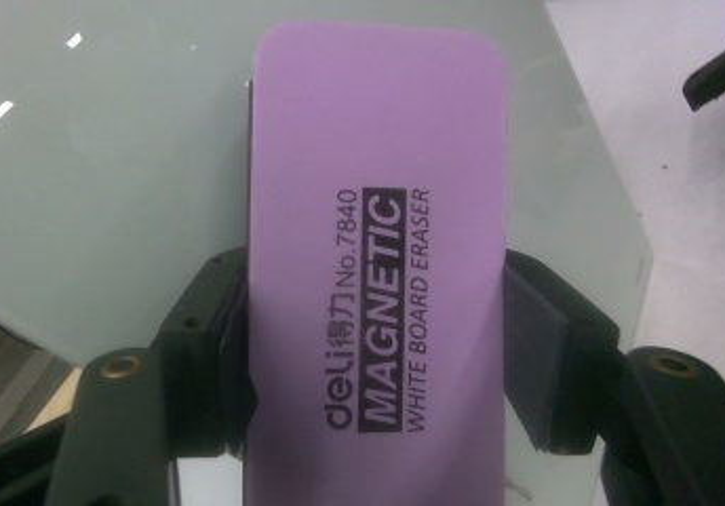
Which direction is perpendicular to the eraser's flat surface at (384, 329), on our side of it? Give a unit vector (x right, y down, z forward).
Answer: [0.14, -0.05, -0.99]
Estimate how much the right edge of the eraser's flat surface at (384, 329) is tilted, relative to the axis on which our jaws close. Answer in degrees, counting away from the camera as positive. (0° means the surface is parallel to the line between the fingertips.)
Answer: 4
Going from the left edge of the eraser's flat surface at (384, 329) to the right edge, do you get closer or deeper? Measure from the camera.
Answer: deeper
